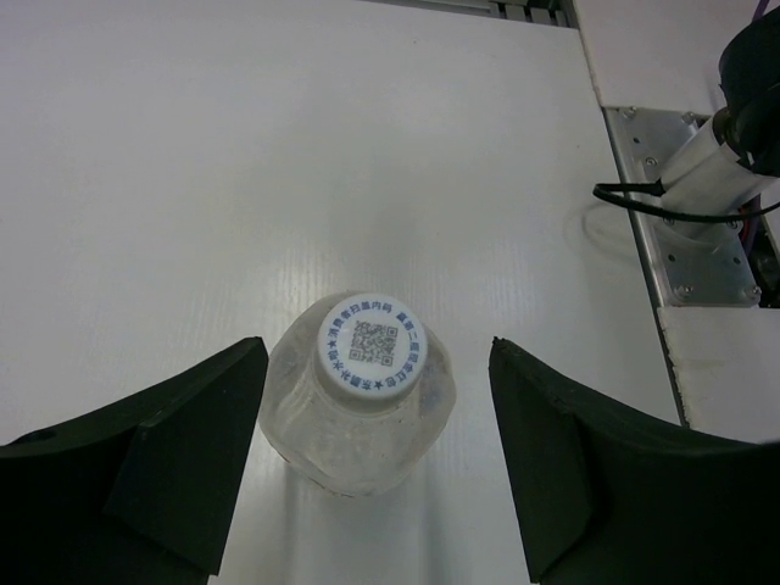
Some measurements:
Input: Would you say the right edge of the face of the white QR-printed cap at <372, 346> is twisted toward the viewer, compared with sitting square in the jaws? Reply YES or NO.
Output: NO
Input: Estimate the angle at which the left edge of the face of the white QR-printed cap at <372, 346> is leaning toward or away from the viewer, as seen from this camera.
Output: Toward the viewer by 7 degrees.
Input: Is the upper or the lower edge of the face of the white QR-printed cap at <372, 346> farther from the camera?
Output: The upper edge.
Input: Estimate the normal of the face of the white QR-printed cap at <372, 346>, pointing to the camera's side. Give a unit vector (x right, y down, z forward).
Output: x=0.15, y=-0.39, z=-0.91
